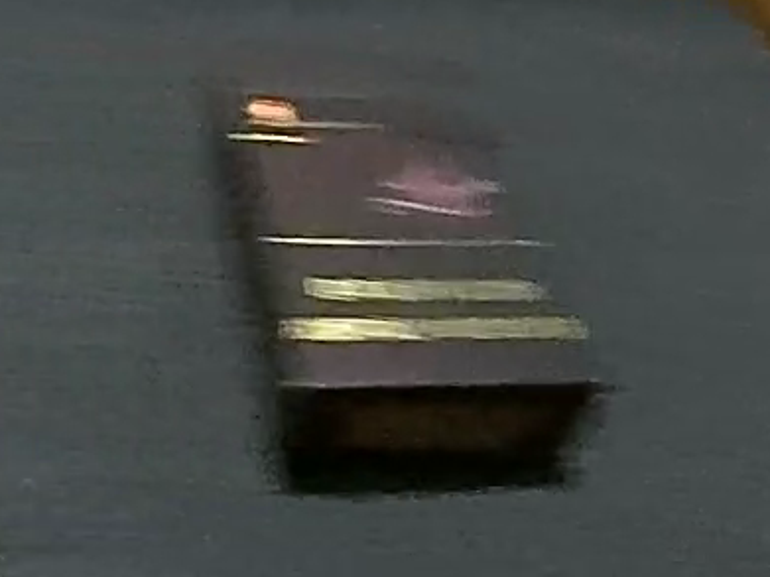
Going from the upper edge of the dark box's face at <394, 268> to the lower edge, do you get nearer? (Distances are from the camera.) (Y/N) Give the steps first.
Normal (right, down, forward): x=0.21, y=-0.71, z=-0.67
Result: Y
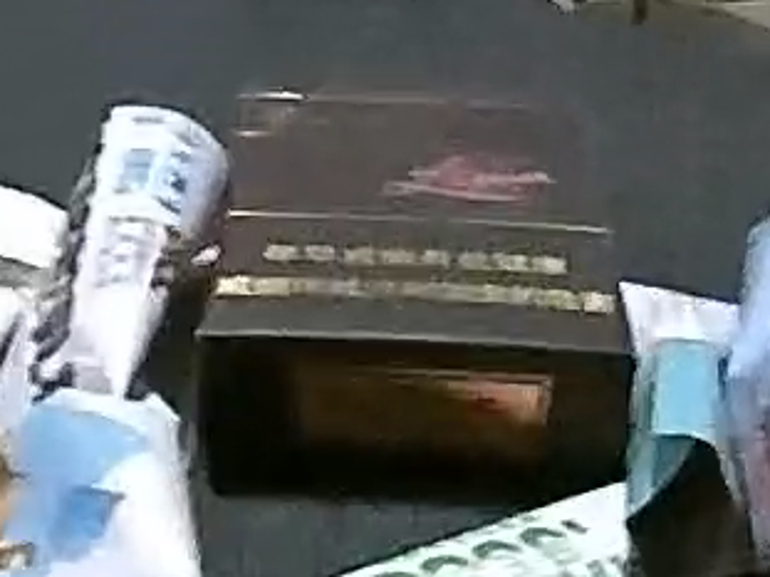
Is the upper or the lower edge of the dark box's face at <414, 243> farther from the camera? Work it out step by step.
Normal (right, down, forward): x=0.03, y=-0.86, z=-0.50
Result: Upper.
